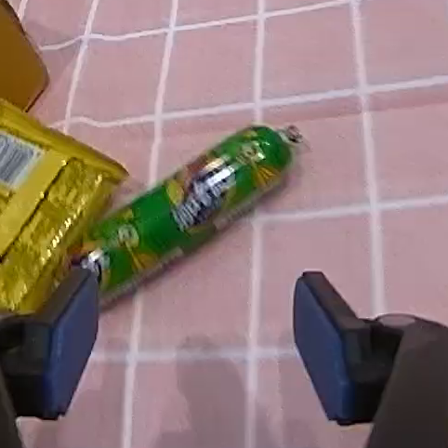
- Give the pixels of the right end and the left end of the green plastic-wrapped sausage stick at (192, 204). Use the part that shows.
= (297, 131) and (87, 275)
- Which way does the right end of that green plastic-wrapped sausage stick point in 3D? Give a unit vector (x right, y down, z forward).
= (0.82, -0.57, 0.07)
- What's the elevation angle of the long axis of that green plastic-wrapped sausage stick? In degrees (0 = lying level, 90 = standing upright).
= 1 degree
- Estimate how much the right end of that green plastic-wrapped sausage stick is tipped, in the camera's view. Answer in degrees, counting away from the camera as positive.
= 3
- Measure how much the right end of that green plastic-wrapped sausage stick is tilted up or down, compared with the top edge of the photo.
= 35 degrees up
